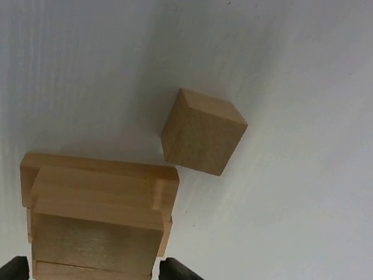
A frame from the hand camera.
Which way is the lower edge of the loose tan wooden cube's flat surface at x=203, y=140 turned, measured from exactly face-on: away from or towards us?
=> away
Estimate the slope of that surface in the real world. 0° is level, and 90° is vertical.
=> 1°
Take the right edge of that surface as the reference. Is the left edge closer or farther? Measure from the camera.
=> closer
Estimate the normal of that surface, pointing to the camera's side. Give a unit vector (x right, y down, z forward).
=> (0.16, 0.40, -0.90)
